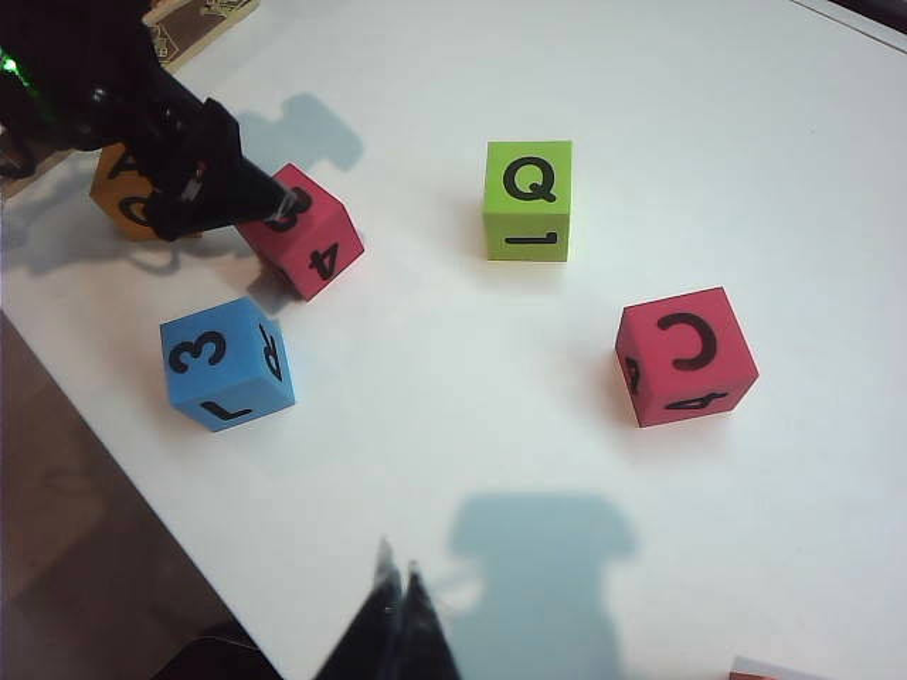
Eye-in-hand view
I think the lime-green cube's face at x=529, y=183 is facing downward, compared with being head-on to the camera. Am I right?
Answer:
no
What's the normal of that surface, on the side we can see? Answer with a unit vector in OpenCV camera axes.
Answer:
[-0.13, -0.42, -0.90]
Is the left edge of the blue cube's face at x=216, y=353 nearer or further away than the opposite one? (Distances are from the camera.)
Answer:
further away
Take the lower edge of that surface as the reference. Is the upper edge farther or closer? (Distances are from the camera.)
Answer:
farther
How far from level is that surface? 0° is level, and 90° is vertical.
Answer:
2°
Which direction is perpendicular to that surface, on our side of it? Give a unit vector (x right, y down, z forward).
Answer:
[-0.11, -0.44, -0.89]
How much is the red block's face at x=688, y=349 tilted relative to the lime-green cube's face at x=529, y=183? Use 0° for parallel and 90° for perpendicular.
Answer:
1°
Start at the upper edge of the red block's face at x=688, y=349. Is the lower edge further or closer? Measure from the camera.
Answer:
closer
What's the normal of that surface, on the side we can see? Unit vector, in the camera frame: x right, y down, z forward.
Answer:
[-0.14, -0.41, -0.90]
